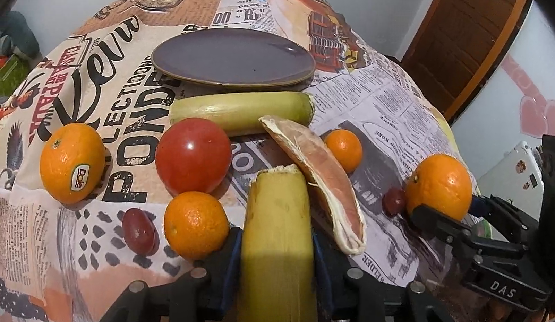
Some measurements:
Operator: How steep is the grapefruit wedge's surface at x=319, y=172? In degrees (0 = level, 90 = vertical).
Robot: 8 degrees
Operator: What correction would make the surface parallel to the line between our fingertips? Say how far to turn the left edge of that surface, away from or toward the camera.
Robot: Turn it away from the camera by 15 degrees
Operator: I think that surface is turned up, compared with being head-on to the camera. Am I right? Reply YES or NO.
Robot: YES
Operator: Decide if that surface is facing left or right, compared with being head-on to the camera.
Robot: Right
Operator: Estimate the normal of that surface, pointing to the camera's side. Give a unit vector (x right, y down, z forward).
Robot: (0.26, -0.64, -0.72)
